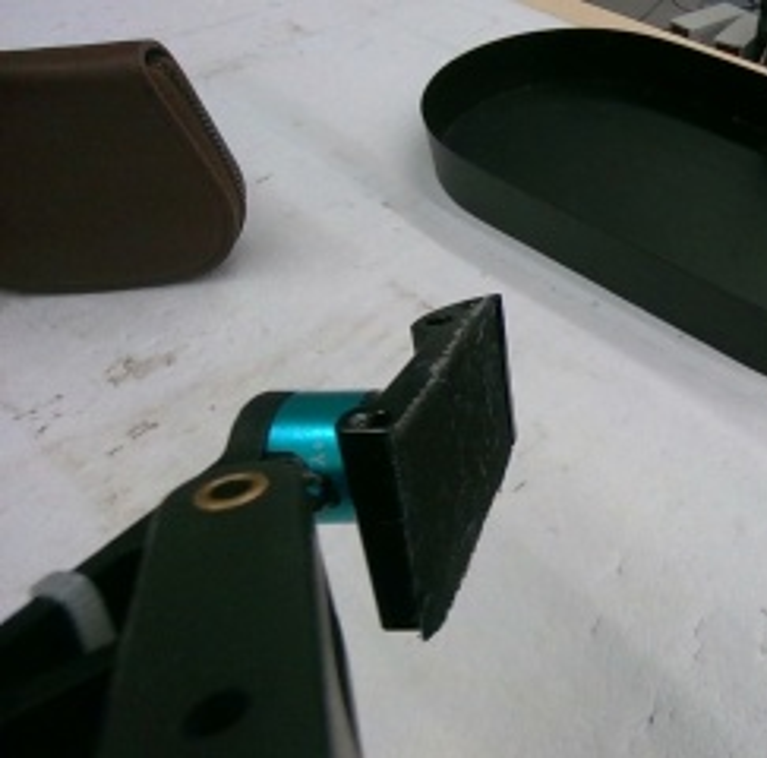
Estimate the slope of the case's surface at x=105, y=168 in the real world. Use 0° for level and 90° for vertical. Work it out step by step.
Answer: Normal (right, down, forward): [-0.01, 0.62, -0.78]
Up: [-0.23, -0.66, -0.71]
Result: 82°.
